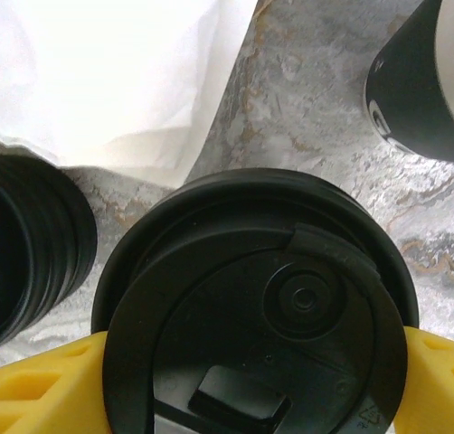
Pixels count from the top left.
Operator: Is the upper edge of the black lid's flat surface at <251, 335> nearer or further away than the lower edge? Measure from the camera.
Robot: Nearer.
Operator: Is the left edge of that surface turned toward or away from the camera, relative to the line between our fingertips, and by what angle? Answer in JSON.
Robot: {"direction": "toward", "degrees": 1}
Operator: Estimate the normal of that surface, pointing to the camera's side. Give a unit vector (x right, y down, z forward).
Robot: x=-0.05, y=0.18, z=-0.98
